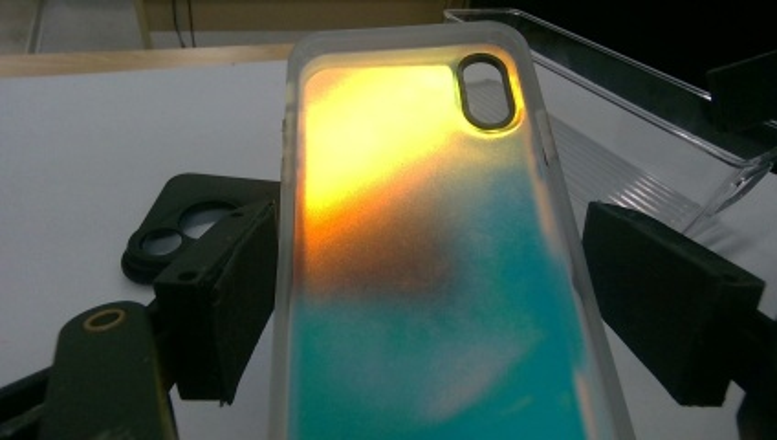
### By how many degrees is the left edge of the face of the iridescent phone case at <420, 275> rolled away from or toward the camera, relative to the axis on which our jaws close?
1° away

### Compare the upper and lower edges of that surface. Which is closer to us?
lower

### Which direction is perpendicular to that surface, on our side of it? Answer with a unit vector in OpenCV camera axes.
(-0.02, -0.43, -0.90)

